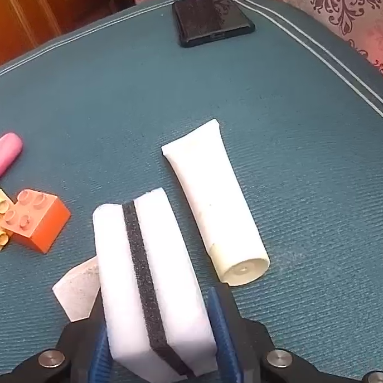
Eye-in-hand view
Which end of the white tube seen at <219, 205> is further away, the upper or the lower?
upper
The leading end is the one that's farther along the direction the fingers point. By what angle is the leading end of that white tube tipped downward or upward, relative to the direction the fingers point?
31 degrees up
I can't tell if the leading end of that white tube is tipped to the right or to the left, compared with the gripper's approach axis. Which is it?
left
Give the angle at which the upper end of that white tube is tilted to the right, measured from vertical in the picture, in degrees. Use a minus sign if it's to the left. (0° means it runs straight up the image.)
-21
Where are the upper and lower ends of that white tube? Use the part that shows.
<188, 129> and <248, 282>
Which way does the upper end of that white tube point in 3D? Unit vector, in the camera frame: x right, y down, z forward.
[-0.23, -0.68, 0.69]
